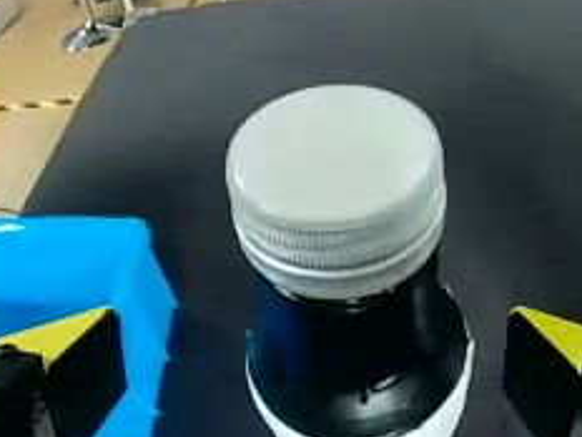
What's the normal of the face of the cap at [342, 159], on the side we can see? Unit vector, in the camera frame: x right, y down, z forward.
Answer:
x=-0.16, y=-0.63, z=-0.76
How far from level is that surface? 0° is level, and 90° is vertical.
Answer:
3 degrees
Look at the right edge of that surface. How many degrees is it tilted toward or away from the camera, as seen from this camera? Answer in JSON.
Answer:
{"direction": "toward", "degrees": 8}
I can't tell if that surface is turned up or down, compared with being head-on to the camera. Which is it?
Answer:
up
